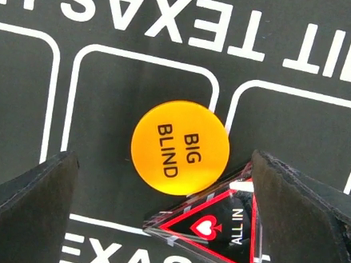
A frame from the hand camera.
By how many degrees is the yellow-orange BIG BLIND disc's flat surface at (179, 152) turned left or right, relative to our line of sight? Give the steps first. Normal (right, down, forward): (0.01, 0.27, -0.96)
Result: Right by 1°
